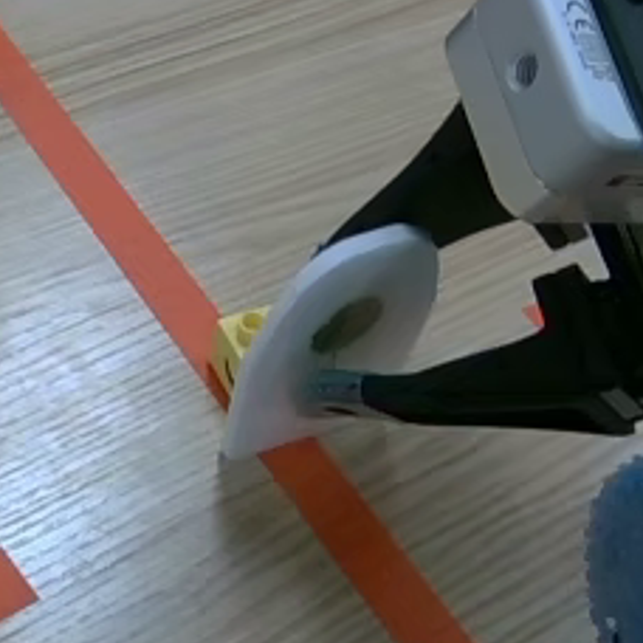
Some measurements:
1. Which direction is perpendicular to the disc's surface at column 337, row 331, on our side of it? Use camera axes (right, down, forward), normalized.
[0.45, 0.68, -0.58]
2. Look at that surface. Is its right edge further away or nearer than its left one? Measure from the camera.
further away
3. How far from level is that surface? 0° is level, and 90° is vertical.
83 degrees
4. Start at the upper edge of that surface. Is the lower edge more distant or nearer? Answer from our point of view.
more distant
